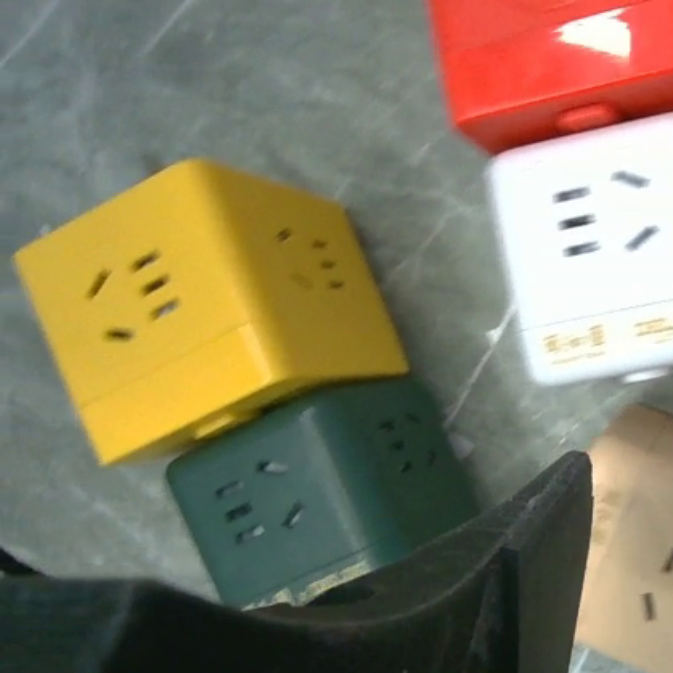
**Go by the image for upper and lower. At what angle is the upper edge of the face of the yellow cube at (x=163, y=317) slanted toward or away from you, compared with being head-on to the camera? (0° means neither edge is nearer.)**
Away from me by 3°.

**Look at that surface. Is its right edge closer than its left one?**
Yes.

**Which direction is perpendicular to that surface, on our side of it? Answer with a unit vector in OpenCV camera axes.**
[-0.57, -0.03, -0.82]

